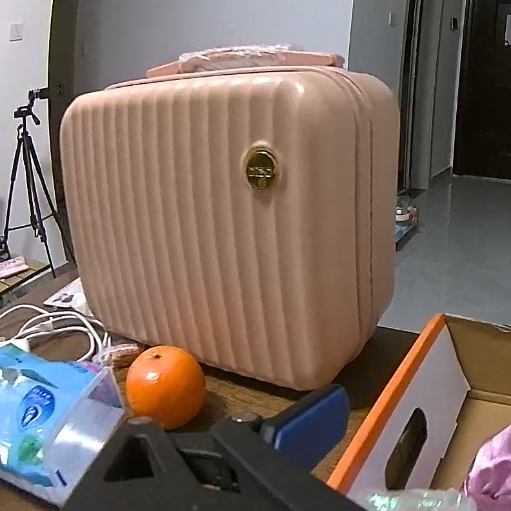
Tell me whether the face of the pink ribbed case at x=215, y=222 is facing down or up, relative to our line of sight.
down
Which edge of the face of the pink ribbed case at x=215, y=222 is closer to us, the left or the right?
right
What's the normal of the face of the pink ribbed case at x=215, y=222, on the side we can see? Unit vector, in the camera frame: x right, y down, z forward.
x=-0.56, y=0.34, z=-0.76
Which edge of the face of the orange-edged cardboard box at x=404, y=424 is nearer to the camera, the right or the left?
left
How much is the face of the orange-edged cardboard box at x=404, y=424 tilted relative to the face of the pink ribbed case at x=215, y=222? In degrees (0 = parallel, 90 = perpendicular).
87°
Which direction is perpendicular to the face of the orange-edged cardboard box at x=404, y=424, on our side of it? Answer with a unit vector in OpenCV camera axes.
x=0.73, y=-0.15, z=-0.67
